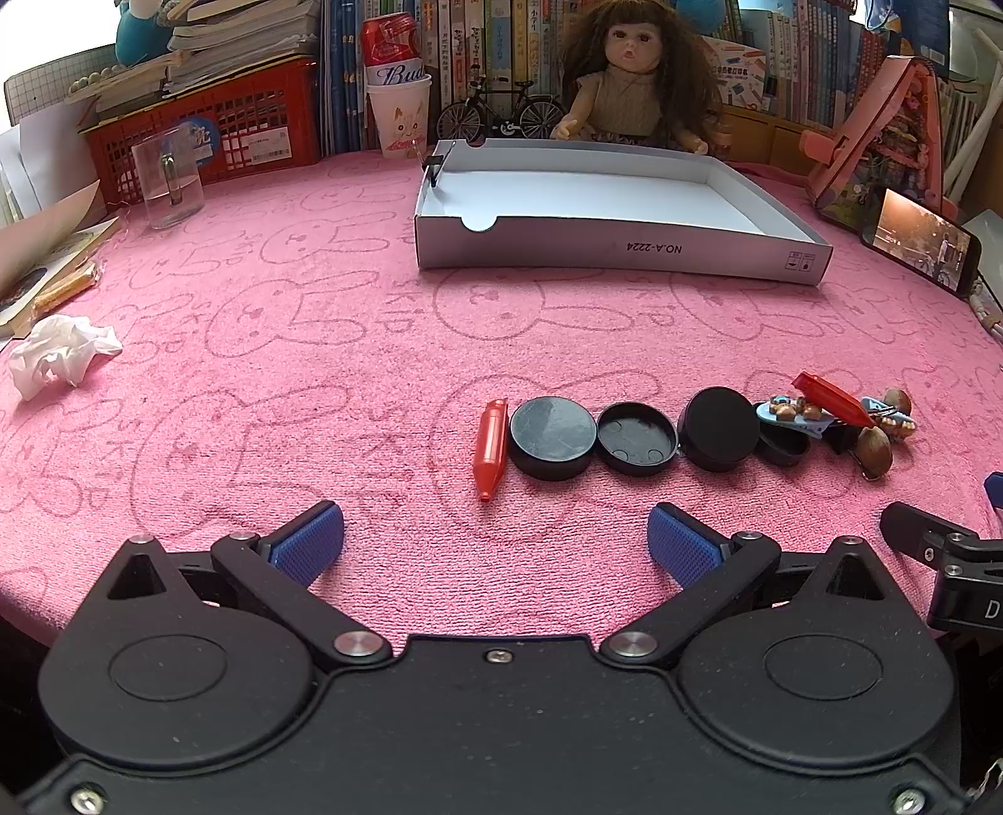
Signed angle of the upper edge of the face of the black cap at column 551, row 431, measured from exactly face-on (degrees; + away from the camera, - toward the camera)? 42
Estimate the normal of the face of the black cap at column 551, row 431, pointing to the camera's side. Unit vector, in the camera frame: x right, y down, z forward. [0.02, -0.70, -0.72]
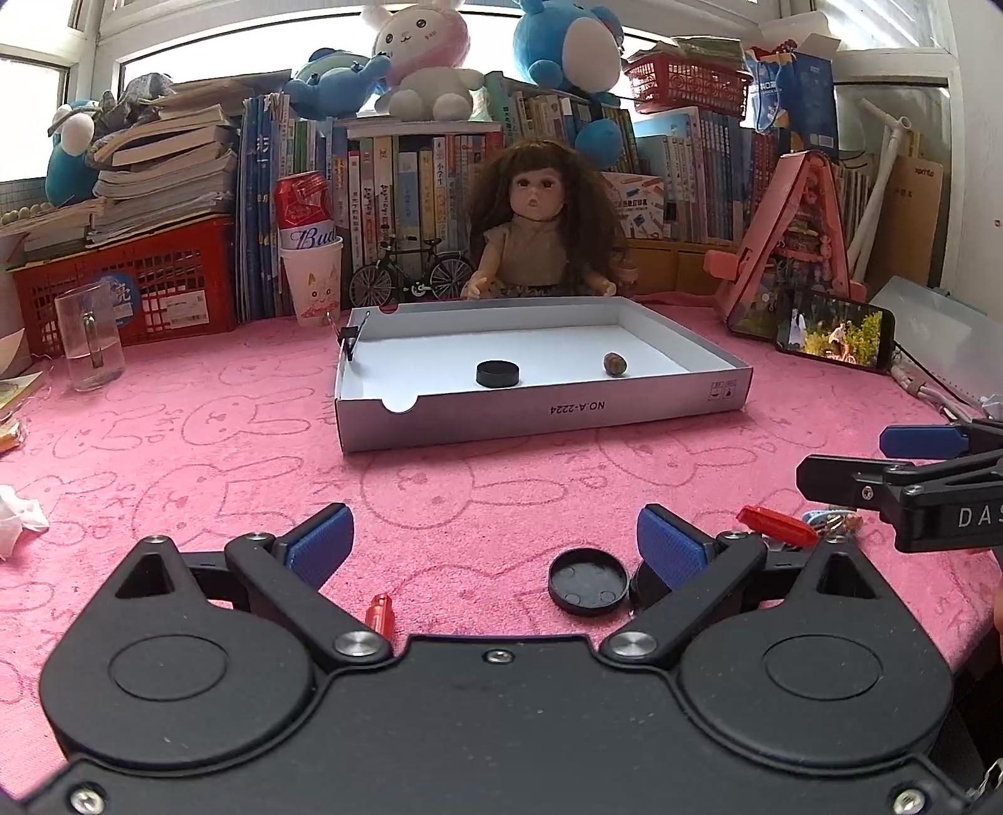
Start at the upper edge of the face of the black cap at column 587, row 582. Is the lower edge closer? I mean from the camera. yes
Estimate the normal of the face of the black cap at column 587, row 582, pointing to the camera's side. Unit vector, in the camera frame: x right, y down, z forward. [0.01, -0.89, -0.46]
